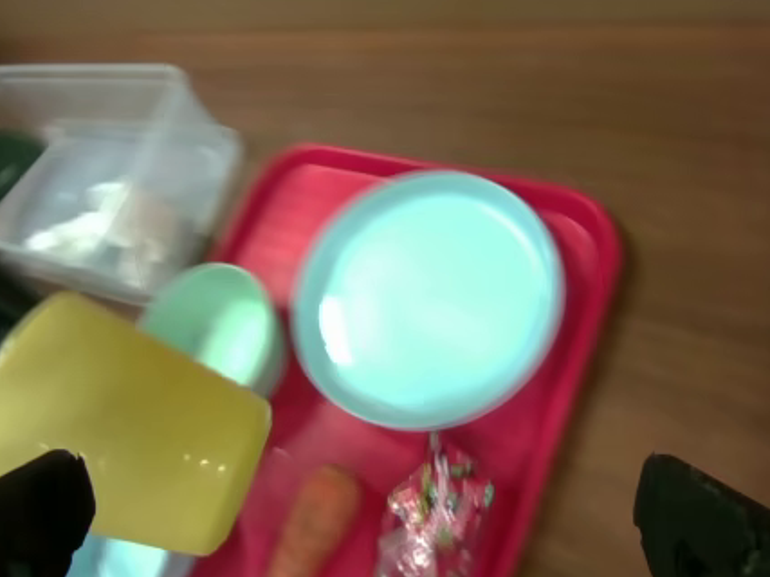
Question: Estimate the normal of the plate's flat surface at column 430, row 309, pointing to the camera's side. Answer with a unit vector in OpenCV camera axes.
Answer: [-0.36, -0.37, -0.86]

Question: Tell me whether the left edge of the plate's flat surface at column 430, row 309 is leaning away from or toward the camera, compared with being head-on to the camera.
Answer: Away from the camera

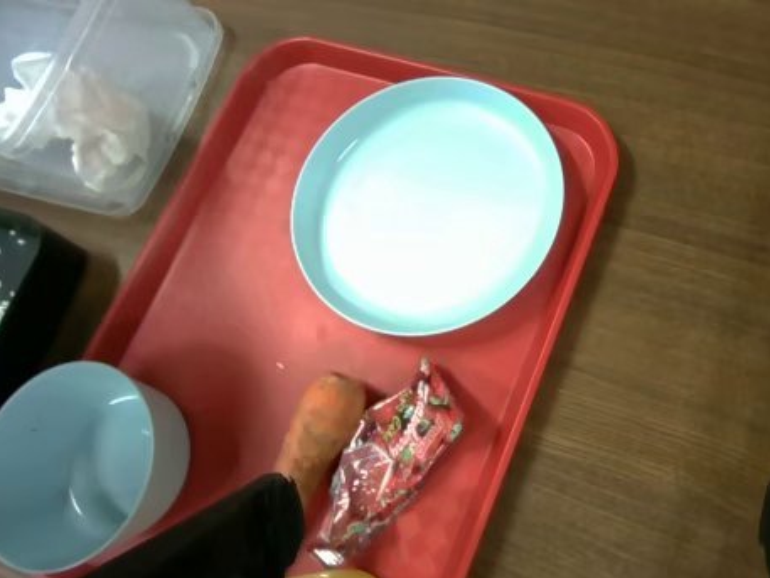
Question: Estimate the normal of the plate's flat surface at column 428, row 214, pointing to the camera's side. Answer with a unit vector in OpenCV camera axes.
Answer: [-0.37, -0.28, -0.89]

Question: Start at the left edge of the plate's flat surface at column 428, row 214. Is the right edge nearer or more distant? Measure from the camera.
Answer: Nearer

